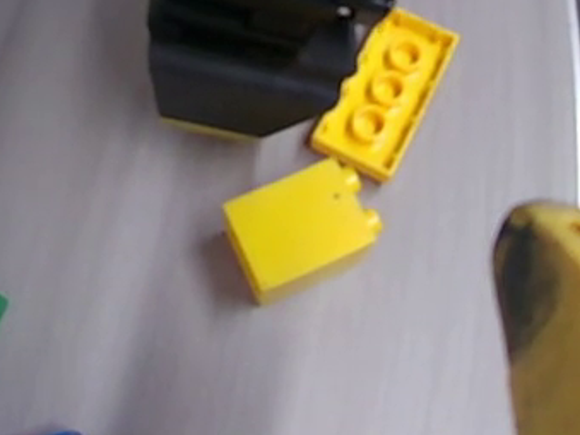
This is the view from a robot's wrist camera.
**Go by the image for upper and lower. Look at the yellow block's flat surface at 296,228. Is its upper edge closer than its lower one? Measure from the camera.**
No

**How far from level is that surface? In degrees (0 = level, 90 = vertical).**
2°

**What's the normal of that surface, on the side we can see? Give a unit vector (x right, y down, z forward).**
(0.06, -0.28, -0.96)

